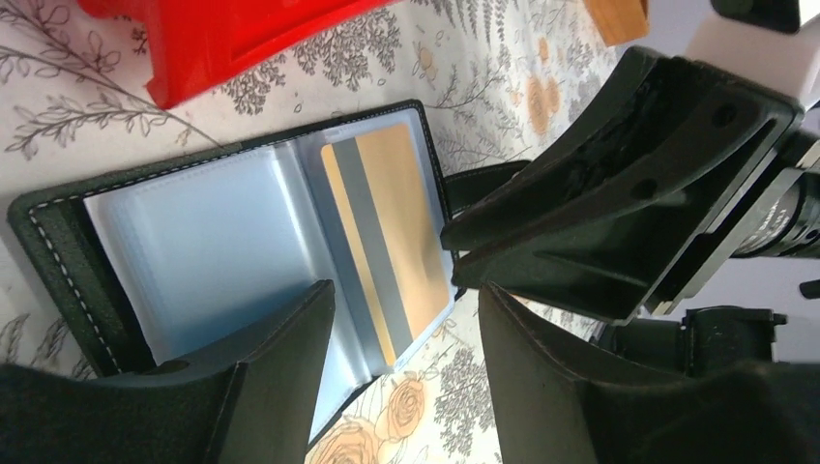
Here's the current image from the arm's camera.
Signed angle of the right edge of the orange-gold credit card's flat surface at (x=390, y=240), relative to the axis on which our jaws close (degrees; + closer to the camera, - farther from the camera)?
-54
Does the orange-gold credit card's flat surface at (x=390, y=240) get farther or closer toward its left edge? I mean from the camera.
closer
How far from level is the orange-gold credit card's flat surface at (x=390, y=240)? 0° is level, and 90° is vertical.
3°
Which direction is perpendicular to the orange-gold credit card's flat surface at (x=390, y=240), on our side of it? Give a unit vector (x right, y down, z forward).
[0.81, -0.05, -0.58]
